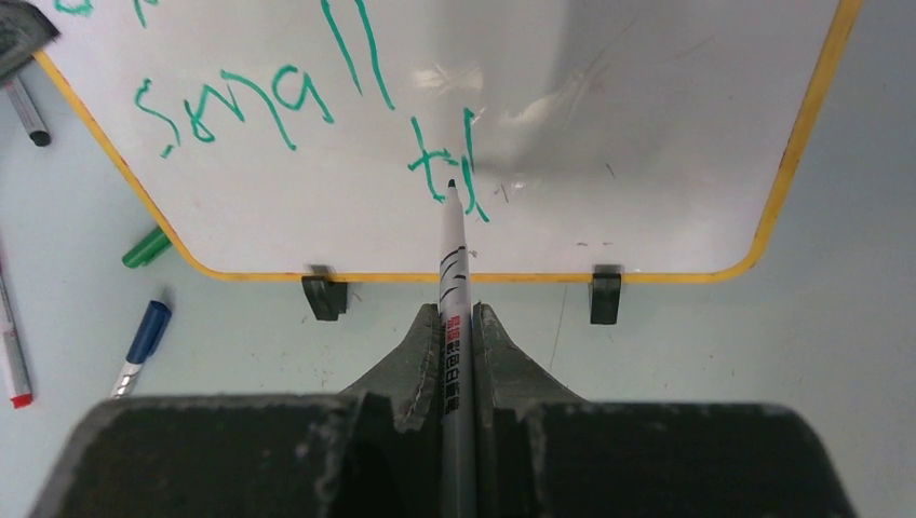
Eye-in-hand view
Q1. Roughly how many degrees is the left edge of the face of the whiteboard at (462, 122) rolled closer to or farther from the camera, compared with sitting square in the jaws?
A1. 7° farther

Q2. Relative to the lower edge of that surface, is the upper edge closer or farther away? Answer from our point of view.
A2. Closer

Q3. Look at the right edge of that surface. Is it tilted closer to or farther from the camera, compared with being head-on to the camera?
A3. Closer

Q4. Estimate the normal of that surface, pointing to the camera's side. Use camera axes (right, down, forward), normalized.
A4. (-0.14, 0.68, -0.72)

